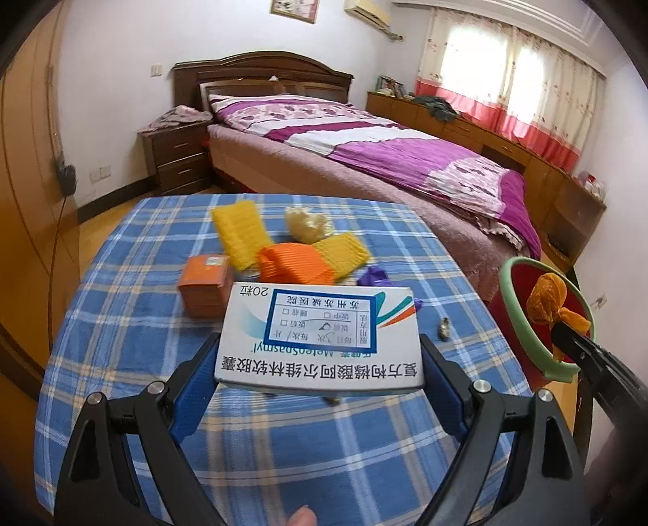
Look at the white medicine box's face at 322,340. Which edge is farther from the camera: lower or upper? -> the upper edge
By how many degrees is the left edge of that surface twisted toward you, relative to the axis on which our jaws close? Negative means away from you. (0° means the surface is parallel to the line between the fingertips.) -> 0
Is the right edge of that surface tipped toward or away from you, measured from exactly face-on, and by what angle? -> 2° away from me
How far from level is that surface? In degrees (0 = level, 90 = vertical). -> 13°
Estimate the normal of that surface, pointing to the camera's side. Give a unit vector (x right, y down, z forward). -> x=0.03, y=-0.62, z=-0.79
